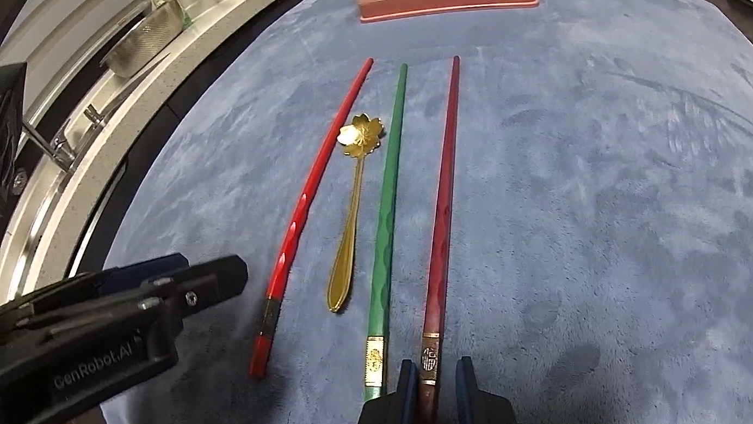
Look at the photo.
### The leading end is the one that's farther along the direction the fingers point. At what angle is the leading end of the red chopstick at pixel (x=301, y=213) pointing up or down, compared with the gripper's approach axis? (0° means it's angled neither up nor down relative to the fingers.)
55 deg up

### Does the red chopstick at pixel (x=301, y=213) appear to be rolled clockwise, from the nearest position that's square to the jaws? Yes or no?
Yes

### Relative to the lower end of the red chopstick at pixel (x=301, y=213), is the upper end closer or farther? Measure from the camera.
Farther

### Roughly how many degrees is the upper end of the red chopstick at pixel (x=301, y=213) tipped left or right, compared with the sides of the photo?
20 deg right

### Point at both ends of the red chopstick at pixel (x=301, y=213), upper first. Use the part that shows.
(x=370, y=58) and (x=256, y=377)

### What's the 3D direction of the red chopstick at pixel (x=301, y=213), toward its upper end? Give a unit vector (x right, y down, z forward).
[0.21, -0.83, 0.52]

